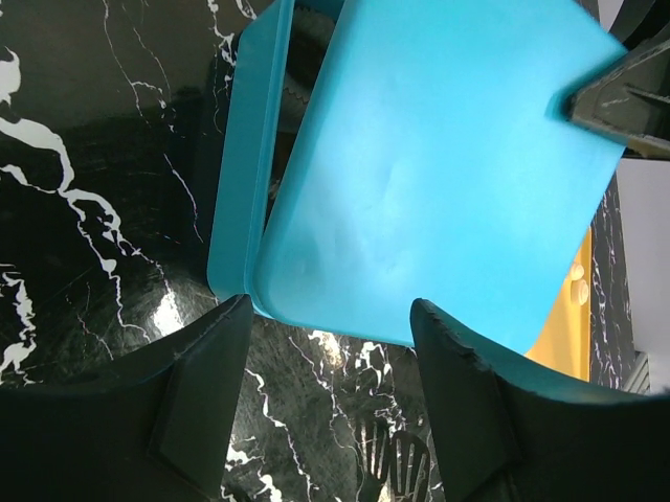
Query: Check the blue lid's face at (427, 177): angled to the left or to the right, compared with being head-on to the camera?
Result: To the right
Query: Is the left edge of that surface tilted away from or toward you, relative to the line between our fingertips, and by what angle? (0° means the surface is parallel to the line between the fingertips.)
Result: Toward me by 22 deg
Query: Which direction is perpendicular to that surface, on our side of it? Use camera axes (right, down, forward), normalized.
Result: [0.37, 0.26, -0.89]
